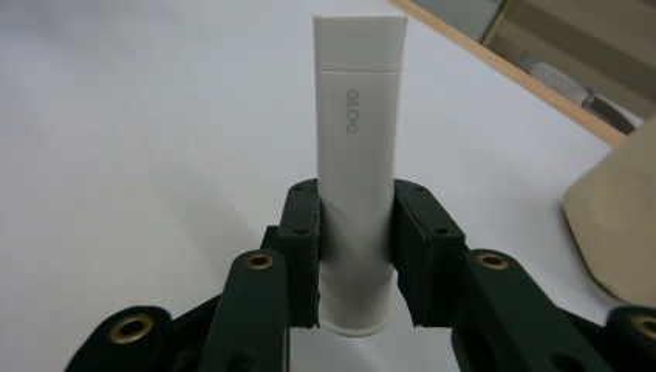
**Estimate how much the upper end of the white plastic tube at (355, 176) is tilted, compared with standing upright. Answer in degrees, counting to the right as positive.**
-24

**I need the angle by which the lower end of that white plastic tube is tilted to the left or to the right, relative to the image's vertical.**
0°

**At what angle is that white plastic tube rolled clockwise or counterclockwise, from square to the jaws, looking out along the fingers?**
2° counterclockwise

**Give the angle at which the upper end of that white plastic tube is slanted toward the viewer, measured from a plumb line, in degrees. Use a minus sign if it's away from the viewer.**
-25

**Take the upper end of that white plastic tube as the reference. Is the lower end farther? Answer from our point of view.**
yes

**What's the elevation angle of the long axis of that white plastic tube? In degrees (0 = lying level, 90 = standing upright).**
57°

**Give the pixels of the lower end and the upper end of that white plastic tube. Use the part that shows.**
(354, 334) and (356, 15)

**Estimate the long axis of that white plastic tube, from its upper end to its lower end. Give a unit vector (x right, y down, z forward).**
x=0.02, y=0.95, z=0.33

